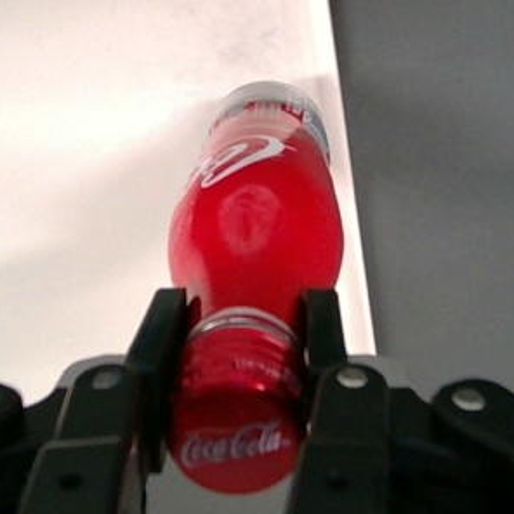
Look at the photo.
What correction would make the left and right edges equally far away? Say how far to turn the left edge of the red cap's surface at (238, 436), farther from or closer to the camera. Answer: turn it closer to the camera by 2 degrees
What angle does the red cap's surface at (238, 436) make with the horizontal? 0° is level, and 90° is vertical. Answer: 6 degrees
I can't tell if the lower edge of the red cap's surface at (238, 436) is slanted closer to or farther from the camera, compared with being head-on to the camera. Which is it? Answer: farther
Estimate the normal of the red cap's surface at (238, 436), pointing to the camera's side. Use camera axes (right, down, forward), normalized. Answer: (-0.01, 0.44, -0.90)
